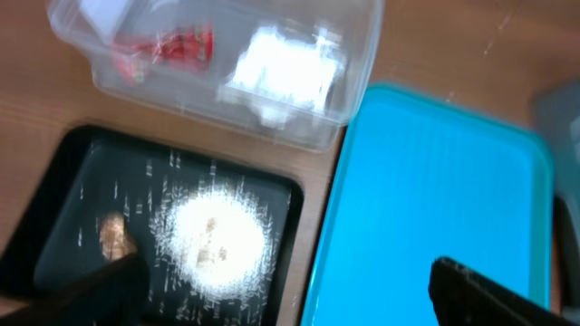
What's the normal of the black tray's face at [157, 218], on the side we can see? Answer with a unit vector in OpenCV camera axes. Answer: x=0.15, y=-0.26, z=-0.95
